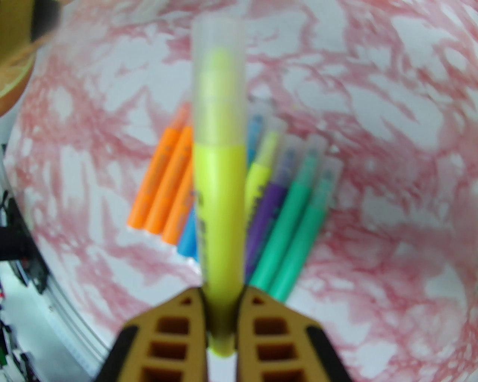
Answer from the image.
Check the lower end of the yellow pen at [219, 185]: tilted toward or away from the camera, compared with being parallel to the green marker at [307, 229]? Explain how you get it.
Ends: lower [222, 356]; upper [218, 13]
Axis, upper to lower (right, down, forward): (-0.01, 0.95, 0.30)
Other ends: lower [274, 299]; upper [335, 157]
Other axis, upper to lower: (-0.37, 0.93, 0.03)
Result: Away from the camera
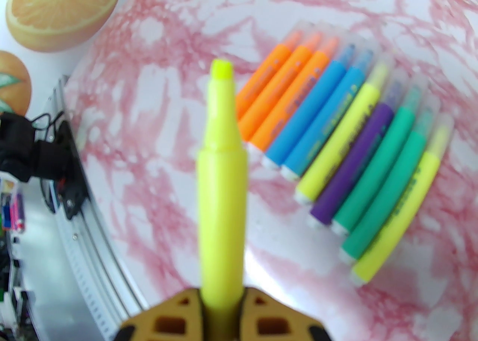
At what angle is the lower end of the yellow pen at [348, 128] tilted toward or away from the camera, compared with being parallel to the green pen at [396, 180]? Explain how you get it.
Ends: lower [299, 202]; upper [389, 54]
Axis, upper to lower (right, down, forward): (-0.58, 0.81, 0.07)
Other ends: lower [342, 259]; upper [435, 96]
Other axis, upper to lower: (-0.58, 0.81, 0.07)
Result: 0°
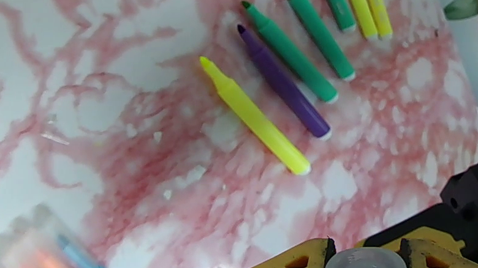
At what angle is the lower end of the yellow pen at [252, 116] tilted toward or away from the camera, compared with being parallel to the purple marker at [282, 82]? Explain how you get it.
Ends: lower [307, 173]; upper [200, 56]
Axis, upper to lower (right, down, forward): (0.65, 0.67, 0.36)
Other ends: lower [326, 139]; upper [238, 24]
Other axis, upper to lower: (0.62, 0.71, 0.32)
Result: 2° away from the camera
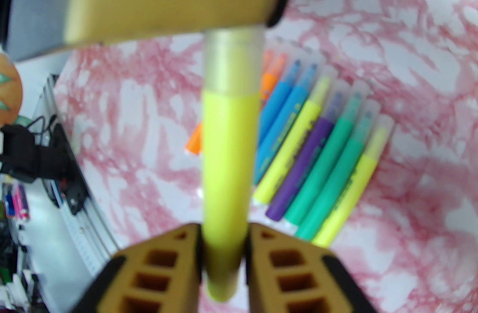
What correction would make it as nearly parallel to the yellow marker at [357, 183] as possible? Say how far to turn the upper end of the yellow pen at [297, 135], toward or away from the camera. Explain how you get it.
Ends: upper [331, 66]; lower [258, 202]
Axis, lower to upper (right, down, forward): (0.49, -0.86, -0.11)
Other ends: upper [387, 115]; lower [318, 246]
Other axis, lower to upper: (0.49, -0.87, -0.10)
Result: 0°
